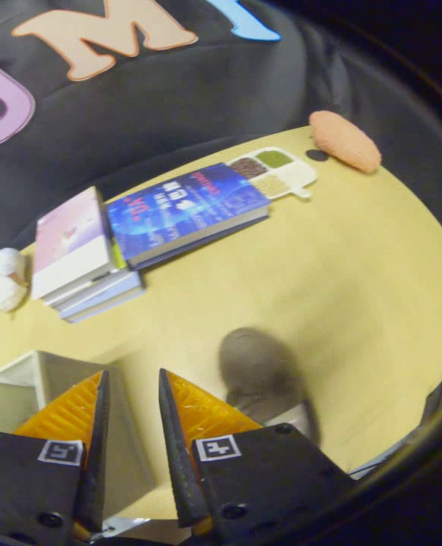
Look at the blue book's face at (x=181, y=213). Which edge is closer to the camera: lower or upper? The lower edge.
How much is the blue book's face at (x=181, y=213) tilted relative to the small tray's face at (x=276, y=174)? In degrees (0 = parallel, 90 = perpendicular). 6°.
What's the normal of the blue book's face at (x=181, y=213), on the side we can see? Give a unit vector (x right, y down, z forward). x=-0.06, y=-0.54, z=-0.84
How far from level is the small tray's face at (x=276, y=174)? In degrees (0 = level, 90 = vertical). 2°.
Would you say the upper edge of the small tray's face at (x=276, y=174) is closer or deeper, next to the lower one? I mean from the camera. Deeper.
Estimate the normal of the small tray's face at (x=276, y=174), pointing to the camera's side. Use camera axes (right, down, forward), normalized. x=-0.14, y=-0.48, z=-0.86
